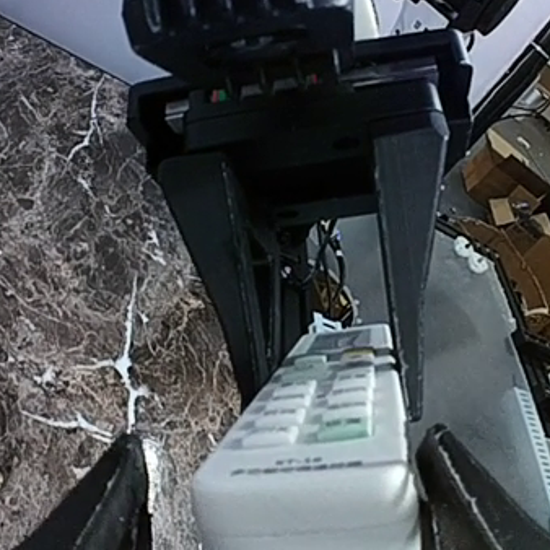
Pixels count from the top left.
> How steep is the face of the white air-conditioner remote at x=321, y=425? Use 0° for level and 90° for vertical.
57 degrees
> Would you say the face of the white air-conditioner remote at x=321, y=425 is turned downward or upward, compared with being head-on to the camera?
up
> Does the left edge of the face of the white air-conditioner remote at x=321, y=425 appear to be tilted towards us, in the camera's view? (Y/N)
N
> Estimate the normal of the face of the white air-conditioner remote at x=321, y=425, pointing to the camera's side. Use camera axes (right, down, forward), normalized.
[-0.16, -0.98, -0.09]
